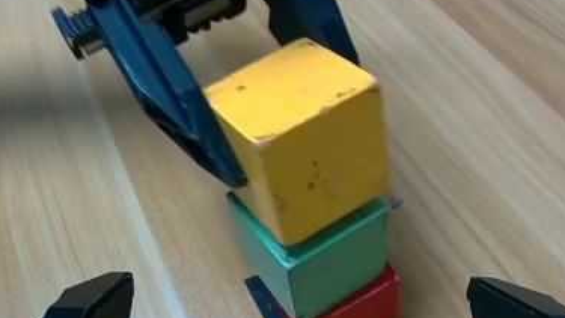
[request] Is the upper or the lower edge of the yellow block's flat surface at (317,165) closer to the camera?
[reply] upper
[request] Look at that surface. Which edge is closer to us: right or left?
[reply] left
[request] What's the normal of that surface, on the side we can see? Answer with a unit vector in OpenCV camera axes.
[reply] [0.48, 0.45, -0.75]
